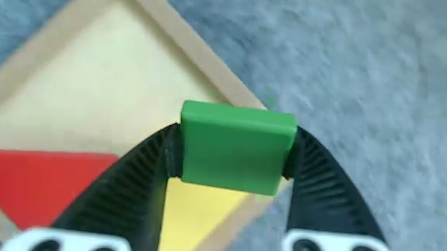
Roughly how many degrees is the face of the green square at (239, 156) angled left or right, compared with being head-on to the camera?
left by 7°

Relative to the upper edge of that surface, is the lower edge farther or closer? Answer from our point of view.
farther

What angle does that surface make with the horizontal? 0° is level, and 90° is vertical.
35°

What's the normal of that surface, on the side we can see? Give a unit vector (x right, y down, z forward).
(-0.13, 0.62, -0.78)

